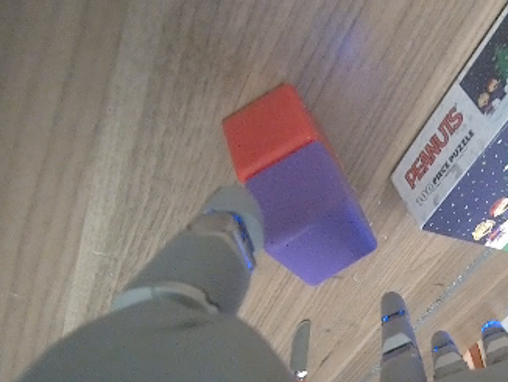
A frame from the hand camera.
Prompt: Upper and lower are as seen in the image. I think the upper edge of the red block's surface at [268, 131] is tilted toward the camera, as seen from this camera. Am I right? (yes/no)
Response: No

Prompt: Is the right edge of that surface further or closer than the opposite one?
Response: Closer

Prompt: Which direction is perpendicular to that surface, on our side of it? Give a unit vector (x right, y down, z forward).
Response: [-0.57, -0.53, -0.63]

